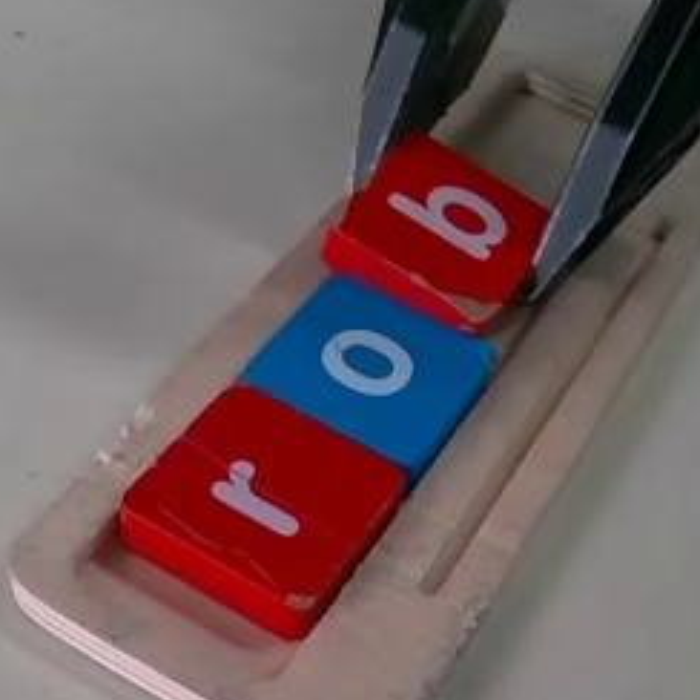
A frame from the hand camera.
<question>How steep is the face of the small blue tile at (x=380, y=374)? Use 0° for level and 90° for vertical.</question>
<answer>3 degrees.</answer>
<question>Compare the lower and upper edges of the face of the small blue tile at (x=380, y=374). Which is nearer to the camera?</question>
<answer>The lower edge.</answer>
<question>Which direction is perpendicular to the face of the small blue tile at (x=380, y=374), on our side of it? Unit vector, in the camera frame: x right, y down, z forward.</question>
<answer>(0.23, -0.70, -0.68)</answer>
